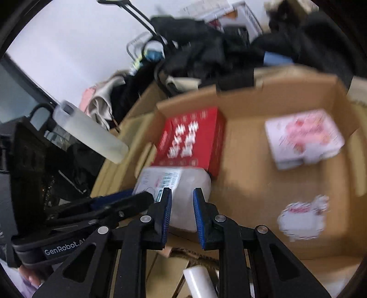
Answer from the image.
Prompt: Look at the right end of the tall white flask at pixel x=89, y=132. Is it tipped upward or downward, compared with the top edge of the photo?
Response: down

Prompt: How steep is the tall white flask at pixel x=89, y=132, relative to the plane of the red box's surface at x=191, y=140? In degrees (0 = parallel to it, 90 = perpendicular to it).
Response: 86 degrees

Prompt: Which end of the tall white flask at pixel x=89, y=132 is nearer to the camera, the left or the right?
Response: left

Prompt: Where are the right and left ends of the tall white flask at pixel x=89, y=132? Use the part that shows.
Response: x=124, y=157 and x=56, y=106

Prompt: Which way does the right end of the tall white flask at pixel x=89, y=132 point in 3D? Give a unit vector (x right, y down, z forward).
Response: x=0.49, y=0.52, z=0.70

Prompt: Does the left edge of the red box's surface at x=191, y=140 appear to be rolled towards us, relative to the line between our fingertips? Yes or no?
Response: no

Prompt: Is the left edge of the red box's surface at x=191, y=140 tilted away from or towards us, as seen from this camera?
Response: away

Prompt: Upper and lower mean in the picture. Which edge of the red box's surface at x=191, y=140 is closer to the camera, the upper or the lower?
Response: lower

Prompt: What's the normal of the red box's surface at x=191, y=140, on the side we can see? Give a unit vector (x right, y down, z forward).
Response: x=-0.54, y=-0.48, z=-0.69

